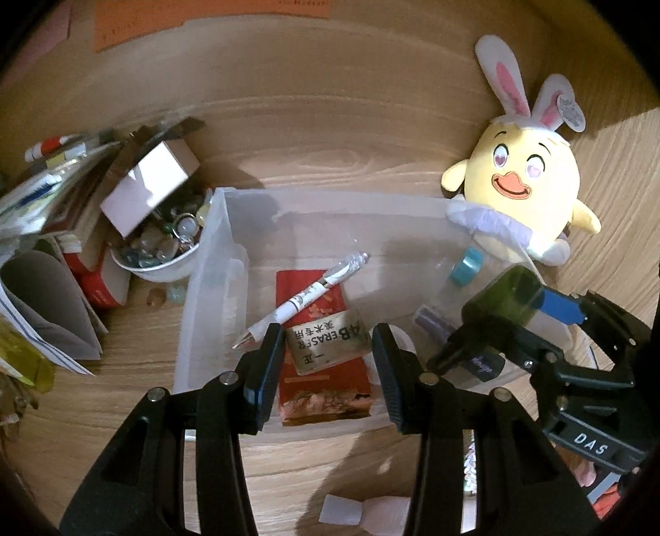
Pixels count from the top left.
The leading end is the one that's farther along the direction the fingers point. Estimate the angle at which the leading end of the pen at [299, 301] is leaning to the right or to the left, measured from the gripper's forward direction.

43 degrees right

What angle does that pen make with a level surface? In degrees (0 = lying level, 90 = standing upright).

7 degrees

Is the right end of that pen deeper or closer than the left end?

deeper

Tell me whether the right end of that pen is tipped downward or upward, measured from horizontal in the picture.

up

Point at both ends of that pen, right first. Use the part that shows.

[367, 253] and [232, 348]

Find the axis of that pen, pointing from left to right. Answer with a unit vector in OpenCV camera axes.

[0.66, -0.44, 0.61]

